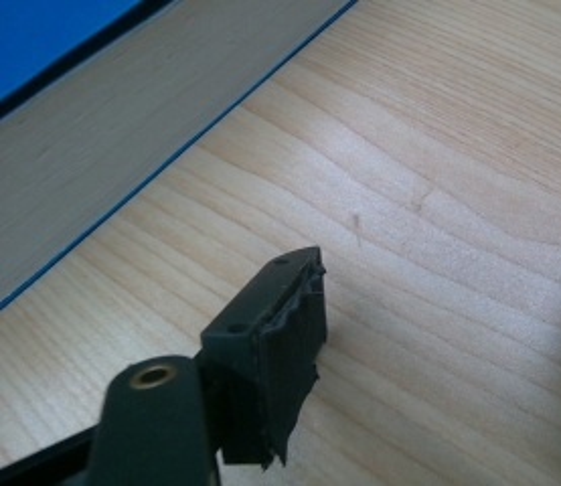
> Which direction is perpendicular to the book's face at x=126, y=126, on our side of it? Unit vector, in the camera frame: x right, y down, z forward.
(0.72, 0.48, -0.51)
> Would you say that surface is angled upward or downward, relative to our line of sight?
Downward
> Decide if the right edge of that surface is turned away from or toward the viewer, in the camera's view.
Away from the viewer
